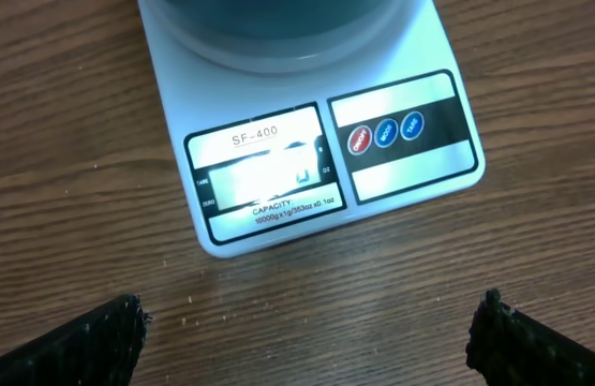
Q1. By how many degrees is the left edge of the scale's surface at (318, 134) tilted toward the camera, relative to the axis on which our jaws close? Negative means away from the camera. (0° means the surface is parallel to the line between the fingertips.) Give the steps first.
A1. Normal (right, down, forward): x=0.03, y=-0.06, z=-1.00
Line between the fingertips: x=1.00, y=0.01, z=-0.05
Result: 4

